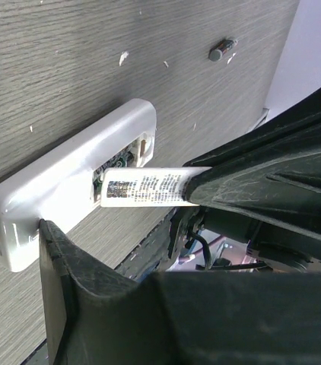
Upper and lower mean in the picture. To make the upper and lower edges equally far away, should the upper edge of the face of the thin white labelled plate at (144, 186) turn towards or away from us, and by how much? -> Turn it 30° away from us
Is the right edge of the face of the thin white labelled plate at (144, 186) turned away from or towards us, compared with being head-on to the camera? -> Away from us
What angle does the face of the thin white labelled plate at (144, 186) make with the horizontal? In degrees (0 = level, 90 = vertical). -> 49°
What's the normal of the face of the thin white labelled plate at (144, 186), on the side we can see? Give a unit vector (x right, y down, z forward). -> (0.28, 0.47, -0.84)
